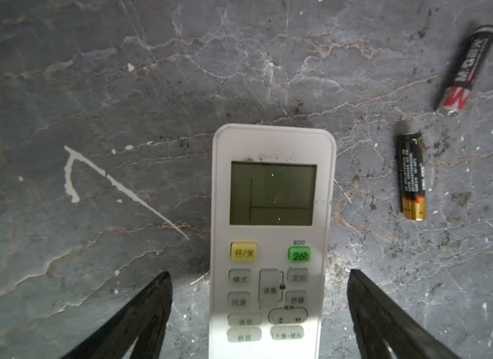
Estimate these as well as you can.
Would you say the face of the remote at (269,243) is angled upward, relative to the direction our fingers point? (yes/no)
yes
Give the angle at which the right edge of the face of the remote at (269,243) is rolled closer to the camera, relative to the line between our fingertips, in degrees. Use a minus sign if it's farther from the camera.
-5
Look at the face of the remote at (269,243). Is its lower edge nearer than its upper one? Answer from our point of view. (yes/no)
no
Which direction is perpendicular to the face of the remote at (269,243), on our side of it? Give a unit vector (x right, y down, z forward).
x=0.03, y=0.17, z=-0.99
